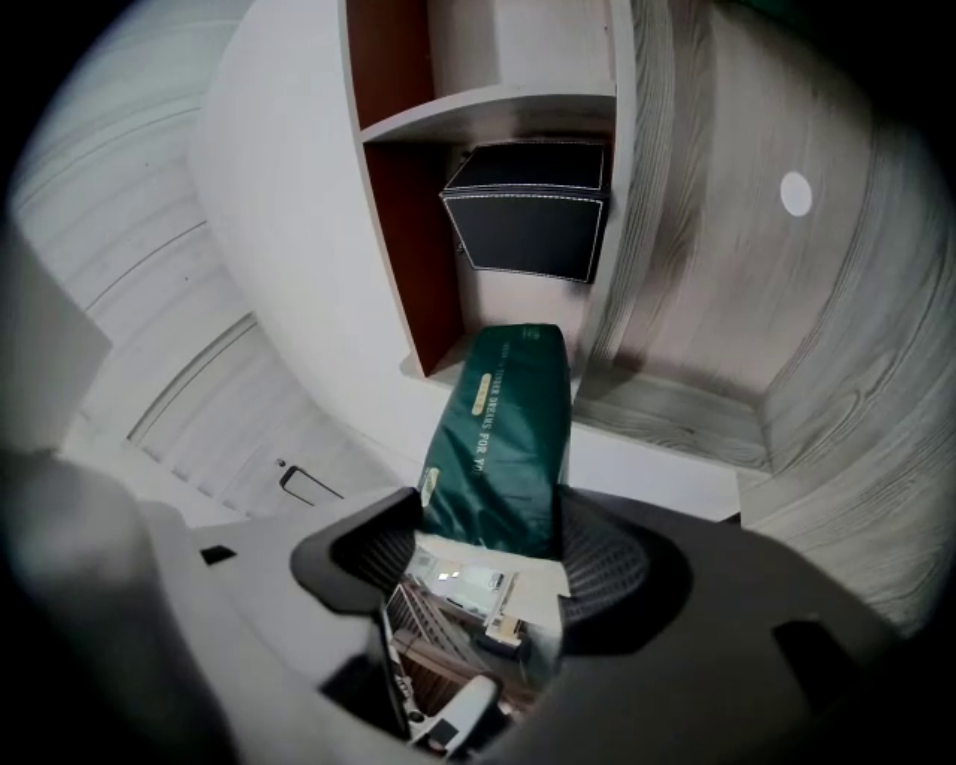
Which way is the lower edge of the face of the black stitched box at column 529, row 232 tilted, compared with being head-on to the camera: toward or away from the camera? away
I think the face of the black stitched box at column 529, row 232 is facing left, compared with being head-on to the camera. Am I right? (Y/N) Y
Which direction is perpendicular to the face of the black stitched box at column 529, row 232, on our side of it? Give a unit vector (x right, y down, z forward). x=-0.34, y=0.92, z=-0.21
